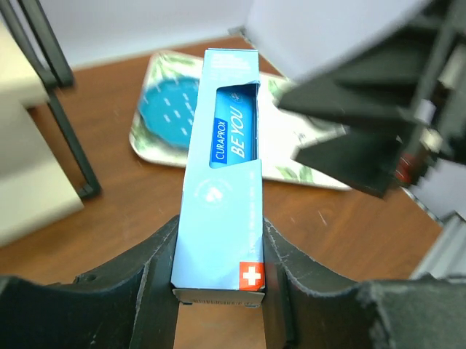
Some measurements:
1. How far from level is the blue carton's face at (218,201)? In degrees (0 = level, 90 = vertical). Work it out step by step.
Normal (right, down, forward): x=0.03, y=-0.57, z=-0.82
Up: x=0.25, y=-0.55, z=-0.80
Result: 13 degrees
